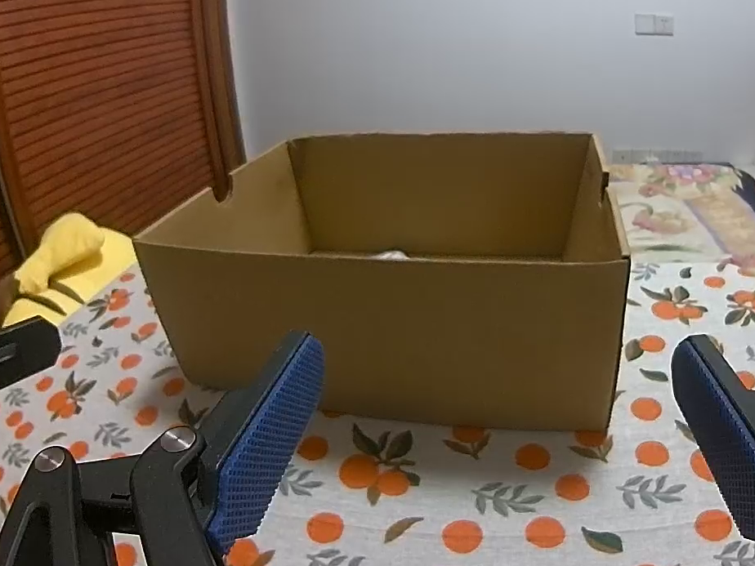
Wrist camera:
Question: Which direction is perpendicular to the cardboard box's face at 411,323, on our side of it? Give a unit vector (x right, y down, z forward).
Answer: (-0.30, 0.56, -0.77)

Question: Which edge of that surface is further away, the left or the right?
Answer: the left edge

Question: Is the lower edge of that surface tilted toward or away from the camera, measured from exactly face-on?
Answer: away from the camera

